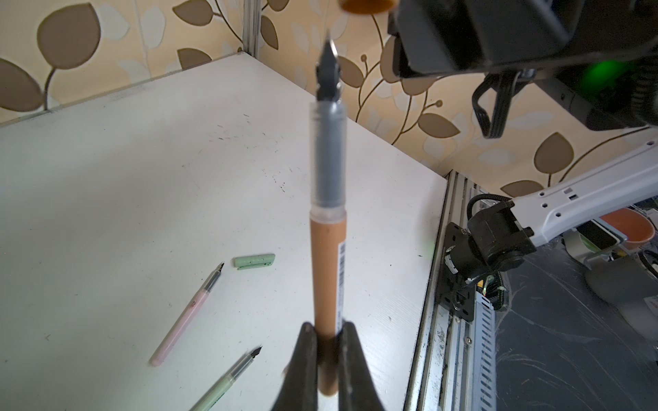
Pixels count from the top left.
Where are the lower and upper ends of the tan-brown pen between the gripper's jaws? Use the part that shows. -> (x=327, y=395) and (x=328, y=37)
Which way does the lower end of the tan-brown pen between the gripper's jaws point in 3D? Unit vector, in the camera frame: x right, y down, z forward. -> [0.00, 0.94, 0.33]
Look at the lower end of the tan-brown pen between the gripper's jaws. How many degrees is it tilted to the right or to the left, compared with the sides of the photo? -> 0 degrees.
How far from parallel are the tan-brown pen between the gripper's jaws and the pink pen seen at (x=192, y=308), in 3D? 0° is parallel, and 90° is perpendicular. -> 62 degrees.
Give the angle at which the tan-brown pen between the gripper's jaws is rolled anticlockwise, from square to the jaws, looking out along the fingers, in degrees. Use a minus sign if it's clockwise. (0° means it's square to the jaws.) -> 0
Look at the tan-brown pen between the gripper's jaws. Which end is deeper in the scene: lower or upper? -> Lower.
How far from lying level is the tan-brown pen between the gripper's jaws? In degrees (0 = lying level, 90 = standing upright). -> 54 degrees.
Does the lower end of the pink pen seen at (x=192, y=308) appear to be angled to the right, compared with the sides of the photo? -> No.
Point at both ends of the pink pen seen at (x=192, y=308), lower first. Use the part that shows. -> (x=152, y=365) and (x=224, y=263)
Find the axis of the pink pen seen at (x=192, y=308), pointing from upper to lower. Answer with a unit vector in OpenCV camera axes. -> [-0.36, 0.71, -0.61]
